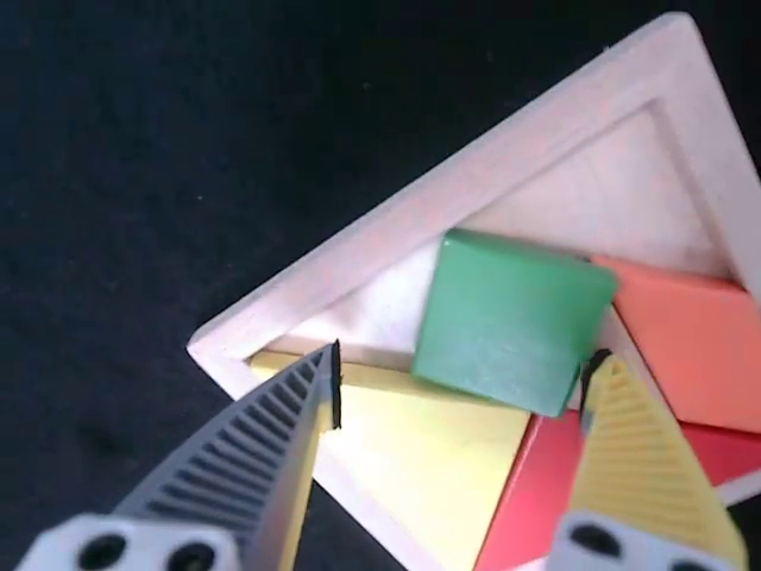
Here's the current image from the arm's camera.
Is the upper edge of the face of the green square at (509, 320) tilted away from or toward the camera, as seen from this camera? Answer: toward the camera
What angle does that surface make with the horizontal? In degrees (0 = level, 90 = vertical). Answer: 6 degrees
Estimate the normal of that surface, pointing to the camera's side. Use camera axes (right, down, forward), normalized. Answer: [-0.11, 0.42, -0.90]
